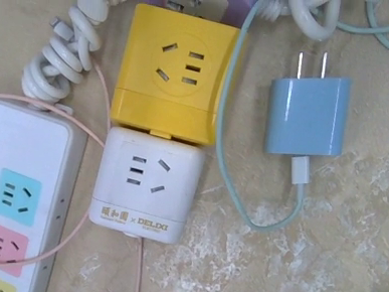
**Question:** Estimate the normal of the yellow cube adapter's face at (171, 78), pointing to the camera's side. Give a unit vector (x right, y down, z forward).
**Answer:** (-0.04, 0.02, -1.00)

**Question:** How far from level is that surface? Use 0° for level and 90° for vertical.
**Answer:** 6 degrees

